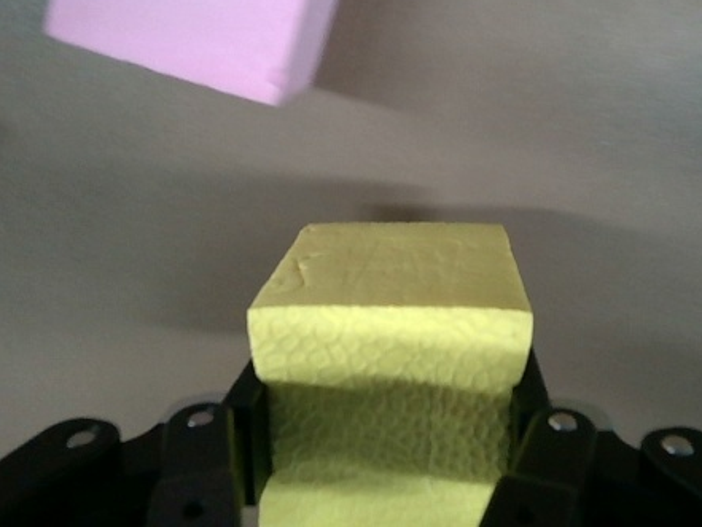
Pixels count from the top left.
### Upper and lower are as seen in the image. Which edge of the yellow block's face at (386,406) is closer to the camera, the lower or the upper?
Upper

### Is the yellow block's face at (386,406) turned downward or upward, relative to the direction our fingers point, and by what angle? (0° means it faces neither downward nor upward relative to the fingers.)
Down by 5 degrees

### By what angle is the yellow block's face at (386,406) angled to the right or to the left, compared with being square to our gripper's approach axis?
Left by 1 degree

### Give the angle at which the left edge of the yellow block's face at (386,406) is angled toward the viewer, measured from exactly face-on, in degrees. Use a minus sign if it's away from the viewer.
-6

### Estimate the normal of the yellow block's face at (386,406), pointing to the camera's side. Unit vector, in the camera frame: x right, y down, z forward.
x=-0.14, y=0.35, z=-0.93

